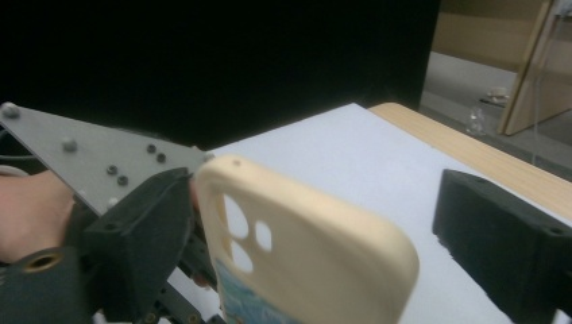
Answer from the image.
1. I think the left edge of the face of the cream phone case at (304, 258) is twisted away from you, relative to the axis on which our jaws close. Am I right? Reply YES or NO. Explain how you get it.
Normal (right, down, forward): [-0.54, 0.49, -0.68]
Line between the fingertips: [1.00, 0.01, 0.01]
Result: YES
